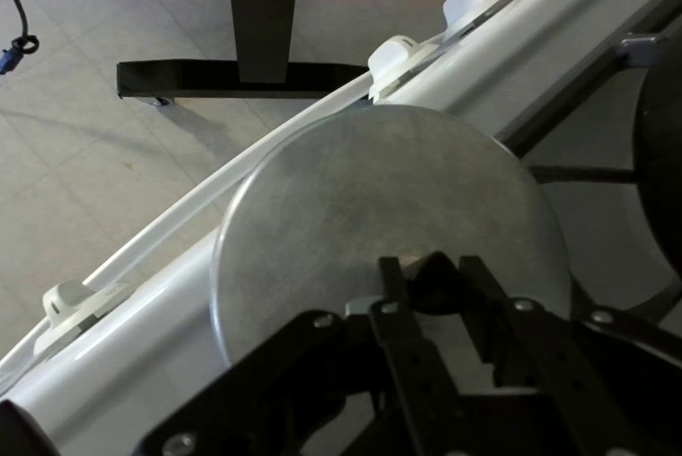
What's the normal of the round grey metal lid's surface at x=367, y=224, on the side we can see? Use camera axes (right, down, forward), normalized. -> x=0.09, y=-0.10, z=-0.99
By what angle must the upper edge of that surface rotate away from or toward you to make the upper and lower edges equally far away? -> turn it 6 deg toward me
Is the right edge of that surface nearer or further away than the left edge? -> further away
